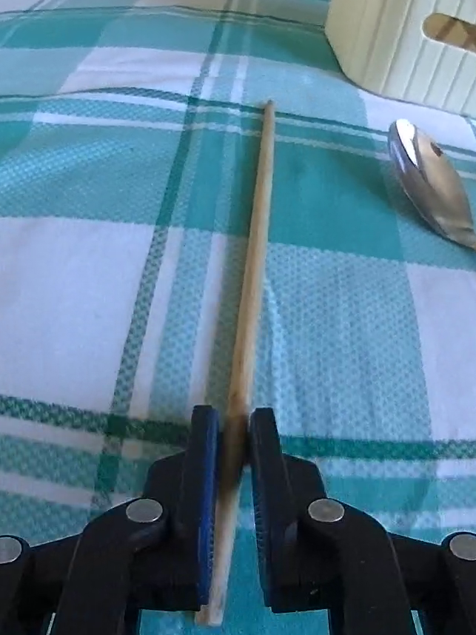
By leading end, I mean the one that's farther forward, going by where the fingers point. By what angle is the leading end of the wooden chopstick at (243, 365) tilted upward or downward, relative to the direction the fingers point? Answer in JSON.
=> {"direction": "up", "degrees": 39}
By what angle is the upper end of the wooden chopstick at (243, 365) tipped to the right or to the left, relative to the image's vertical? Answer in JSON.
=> {"direction": "right", "degrees": 6}
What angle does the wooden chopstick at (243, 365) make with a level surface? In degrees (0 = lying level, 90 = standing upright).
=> 0°.
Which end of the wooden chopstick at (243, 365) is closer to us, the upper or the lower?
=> Lower.
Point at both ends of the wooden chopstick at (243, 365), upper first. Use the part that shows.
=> (270, 100) and (211, 626)
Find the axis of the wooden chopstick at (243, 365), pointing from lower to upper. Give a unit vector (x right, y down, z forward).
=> [0.10, -0.82, 0.57]
